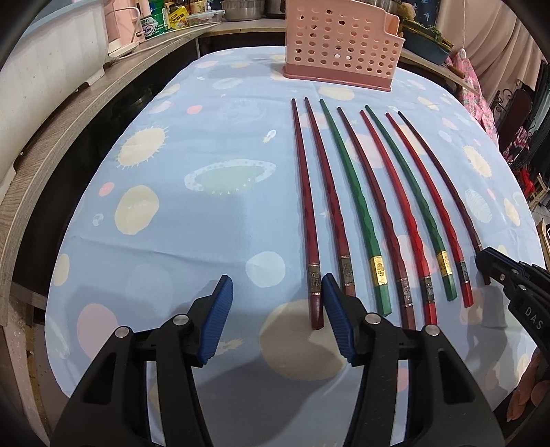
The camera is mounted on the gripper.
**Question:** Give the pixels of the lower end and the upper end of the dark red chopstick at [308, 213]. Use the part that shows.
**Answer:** [316, 329] and [292, 98]

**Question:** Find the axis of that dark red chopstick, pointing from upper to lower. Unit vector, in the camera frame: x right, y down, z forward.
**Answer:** (0.01, 0.88, -0.48)

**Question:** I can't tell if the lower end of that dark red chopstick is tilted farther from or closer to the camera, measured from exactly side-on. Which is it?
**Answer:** closer

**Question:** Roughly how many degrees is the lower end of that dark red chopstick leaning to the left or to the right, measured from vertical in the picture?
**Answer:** right by 6°

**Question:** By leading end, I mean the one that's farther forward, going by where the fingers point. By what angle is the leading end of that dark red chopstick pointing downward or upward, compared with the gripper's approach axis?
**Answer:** up by 46°

